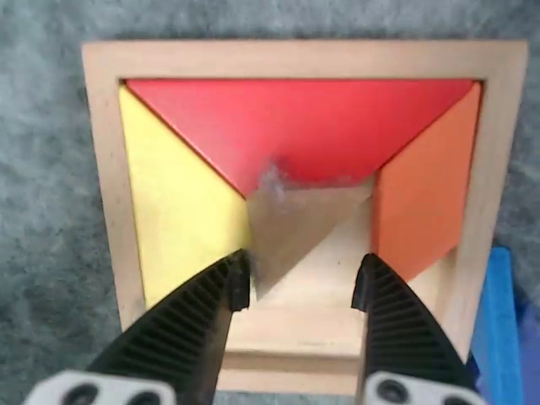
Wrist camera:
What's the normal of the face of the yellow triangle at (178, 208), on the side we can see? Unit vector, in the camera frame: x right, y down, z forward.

[-0.11, 0.30, -0.95]

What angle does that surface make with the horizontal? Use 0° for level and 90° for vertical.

3°

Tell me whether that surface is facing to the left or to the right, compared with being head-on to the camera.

left

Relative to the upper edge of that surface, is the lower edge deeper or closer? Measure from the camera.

deeper

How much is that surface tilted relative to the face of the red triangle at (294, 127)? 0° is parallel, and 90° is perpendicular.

2°

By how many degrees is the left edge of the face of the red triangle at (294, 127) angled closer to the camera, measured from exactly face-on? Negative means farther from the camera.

-3

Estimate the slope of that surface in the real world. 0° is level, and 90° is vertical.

3°

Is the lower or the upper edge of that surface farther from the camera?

lower

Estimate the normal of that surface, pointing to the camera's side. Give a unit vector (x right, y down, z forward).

[-0.12, 0.33, -0.94]

